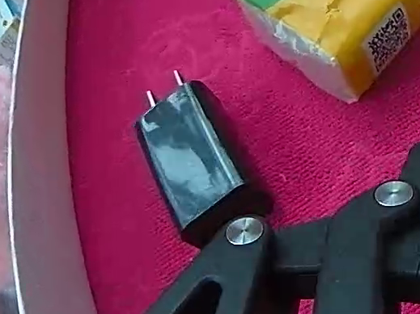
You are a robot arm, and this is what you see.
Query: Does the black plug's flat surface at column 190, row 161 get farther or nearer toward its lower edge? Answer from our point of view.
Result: nearer
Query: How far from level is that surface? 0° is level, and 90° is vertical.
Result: 2 degrees
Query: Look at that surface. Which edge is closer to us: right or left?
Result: the right edge
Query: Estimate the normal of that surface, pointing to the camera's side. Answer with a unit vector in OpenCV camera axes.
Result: [-0.50, -0.38, -0.77]
